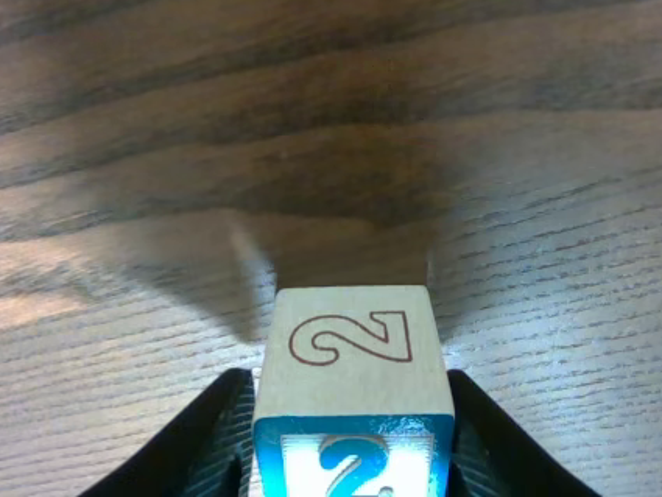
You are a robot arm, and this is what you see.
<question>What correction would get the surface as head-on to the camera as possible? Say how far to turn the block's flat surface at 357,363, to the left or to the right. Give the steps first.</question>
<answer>Normal (right, down, forward): (-0.04, -0.81, -0.58)
Result: turn it 1° right</answer>
